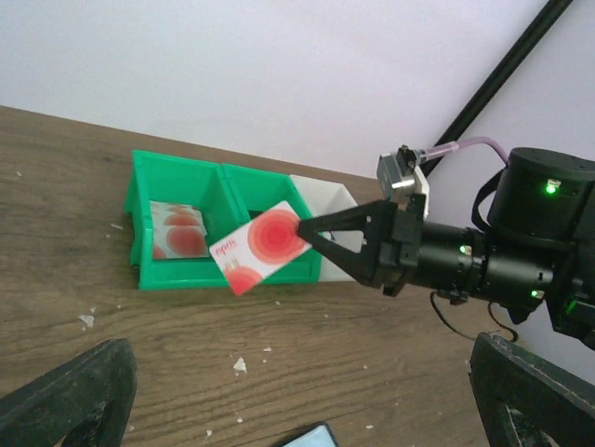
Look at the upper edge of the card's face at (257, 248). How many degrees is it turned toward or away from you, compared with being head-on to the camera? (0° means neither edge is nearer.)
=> Away by 16°.
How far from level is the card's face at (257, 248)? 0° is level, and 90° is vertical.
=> 43°.
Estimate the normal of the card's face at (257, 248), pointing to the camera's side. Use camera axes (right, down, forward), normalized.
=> (-0.06, -0.34, -0.94)
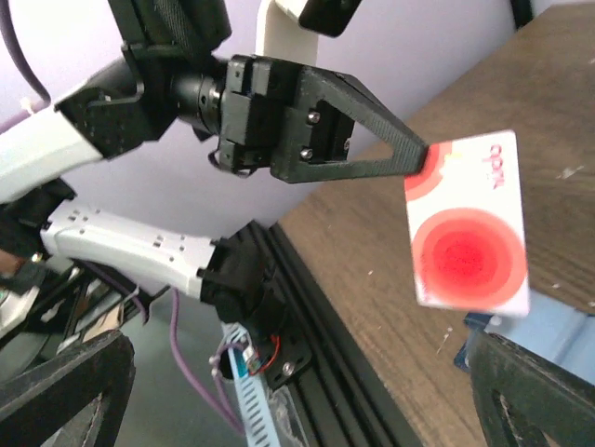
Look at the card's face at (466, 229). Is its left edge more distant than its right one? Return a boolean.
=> True
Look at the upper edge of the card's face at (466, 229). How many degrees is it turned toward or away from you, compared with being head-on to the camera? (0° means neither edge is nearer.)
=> Toward by 12°.
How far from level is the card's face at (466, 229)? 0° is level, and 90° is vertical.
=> 52°.
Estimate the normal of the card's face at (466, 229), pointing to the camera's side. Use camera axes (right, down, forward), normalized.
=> (-0.61, 0.18, -0.77)
